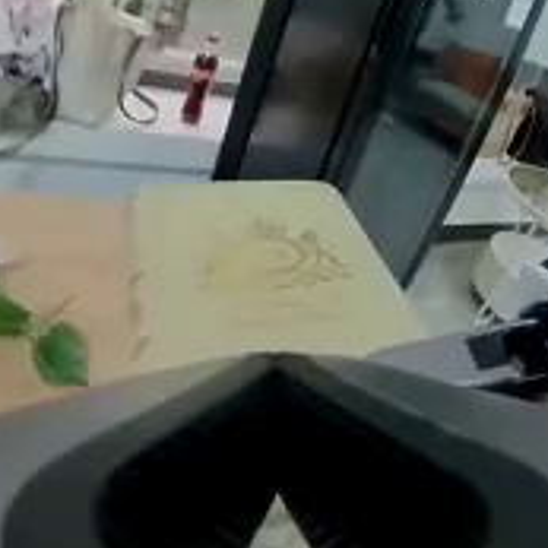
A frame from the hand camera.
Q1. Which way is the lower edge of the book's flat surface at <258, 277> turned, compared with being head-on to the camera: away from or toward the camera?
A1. Toward.

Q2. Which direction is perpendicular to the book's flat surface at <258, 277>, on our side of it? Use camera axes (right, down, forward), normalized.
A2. x=0.10, y=-0.66, z=-0.74

